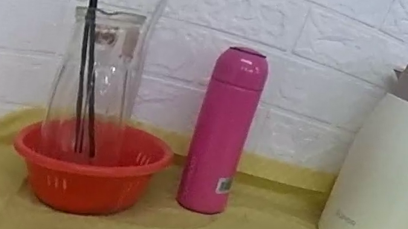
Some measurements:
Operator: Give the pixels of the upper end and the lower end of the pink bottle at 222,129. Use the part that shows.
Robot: 250,49 and 198,212
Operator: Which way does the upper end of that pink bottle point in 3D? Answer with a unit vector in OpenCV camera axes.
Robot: [0.27, -0.95, -0.15]
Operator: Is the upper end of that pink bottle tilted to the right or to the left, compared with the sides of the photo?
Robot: Right.
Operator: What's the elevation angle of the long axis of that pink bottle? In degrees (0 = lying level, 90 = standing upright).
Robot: 87 degrees.
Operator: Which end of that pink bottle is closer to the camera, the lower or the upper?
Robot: Upper.
